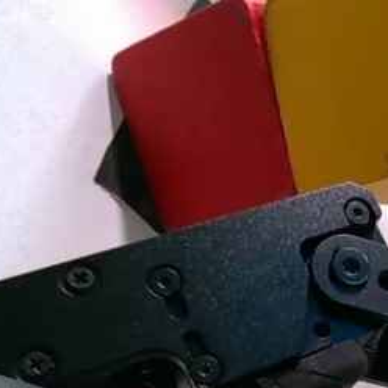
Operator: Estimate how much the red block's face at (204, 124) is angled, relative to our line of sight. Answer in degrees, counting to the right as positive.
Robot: -38
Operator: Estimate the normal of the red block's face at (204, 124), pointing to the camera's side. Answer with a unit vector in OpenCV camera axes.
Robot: x=-0.63, y=0.13, z=-0.76
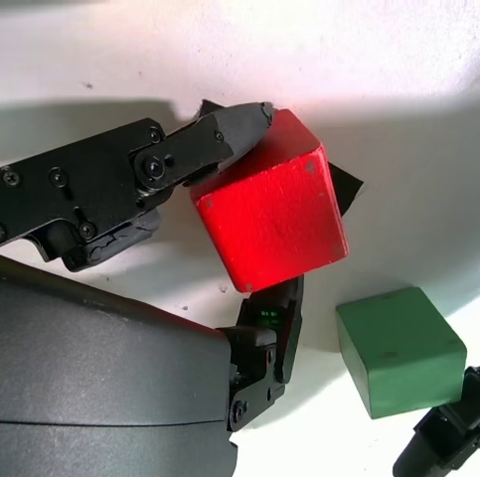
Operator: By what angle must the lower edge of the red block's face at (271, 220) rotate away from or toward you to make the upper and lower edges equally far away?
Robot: turn it 30 degrees toward me
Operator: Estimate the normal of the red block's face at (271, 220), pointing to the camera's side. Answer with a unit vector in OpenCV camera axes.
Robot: x=0.15, y=0.53, z=-0.84
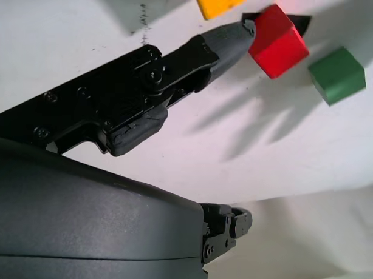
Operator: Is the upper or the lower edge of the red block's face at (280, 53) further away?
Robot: lower
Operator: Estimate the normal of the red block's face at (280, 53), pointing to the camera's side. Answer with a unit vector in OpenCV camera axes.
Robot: x=0.16, y=0.79, z=-0.59
